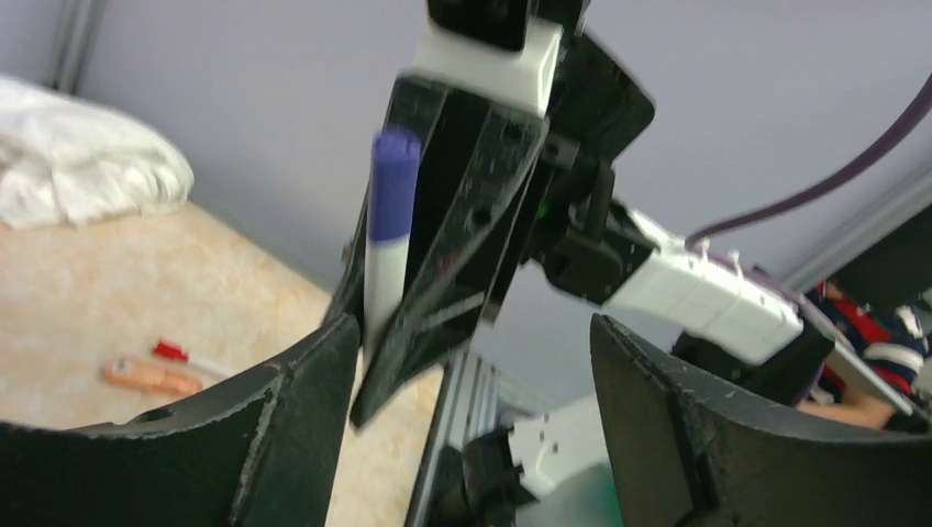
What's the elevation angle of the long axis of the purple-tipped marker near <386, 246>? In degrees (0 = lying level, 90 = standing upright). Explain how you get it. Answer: Ends: lower <371, 365>; upper <401, 127>
Axis, upper to lower (right, down, forward): (-0.20, 0.76, 0.62)
Up: (0.59, -0.67, -0.44)
Result: 65°.
